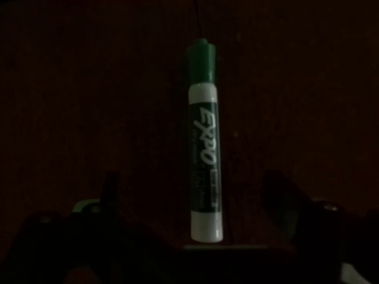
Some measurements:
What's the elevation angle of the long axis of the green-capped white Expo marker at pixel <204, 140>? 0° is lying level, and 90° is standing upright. 1 degree.
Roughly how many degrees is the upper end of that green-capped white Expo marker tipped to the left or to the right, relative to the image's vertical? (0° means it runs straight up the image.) 2 degrees to the left.
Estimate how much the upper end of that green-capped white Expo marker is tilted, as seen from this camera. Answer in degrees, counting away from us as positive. 1
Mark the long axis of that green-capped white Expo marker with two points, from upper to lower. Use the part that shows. <200, 38> and <208, 242>
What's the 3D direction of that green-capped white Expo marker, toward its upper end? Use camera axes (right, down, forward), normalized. x=-0.04, y=-1.00, z=0.01
